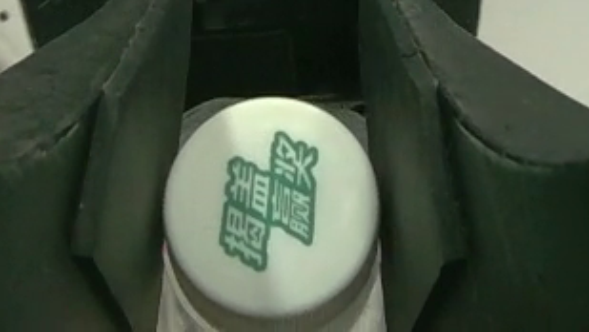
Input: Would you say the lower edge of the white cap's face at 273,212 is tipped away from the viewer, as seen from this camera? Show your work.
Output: Normal (right, down, forward): x=-0.03, y=-0.20, z=-0.98
Result: no
